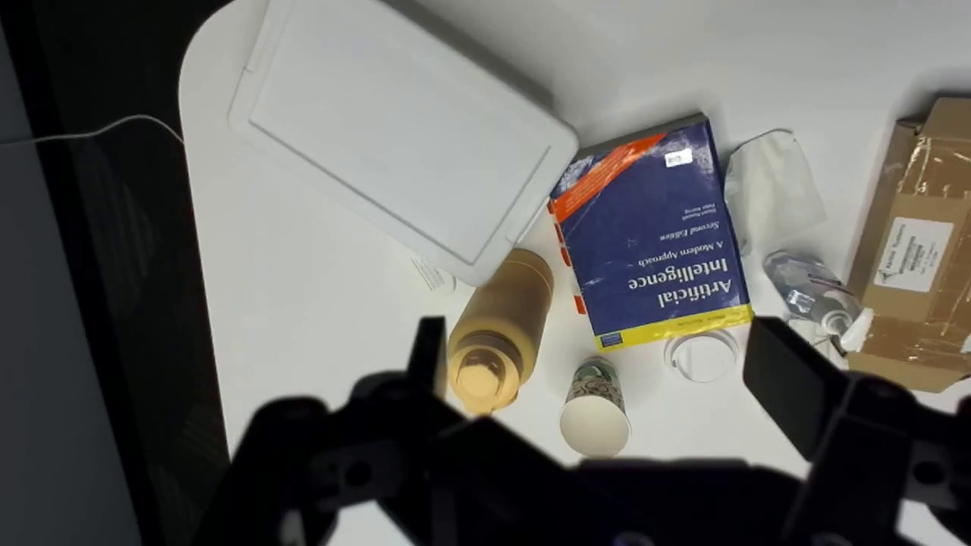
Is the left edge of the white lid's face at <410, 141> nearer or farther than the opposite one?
farther
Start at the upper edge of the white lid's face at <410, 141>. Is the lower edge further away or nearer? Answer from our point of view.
further away
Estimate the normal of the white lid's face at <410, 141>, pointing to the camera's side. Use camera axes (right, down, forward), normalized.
(-0.19, 0.37, -0.91)
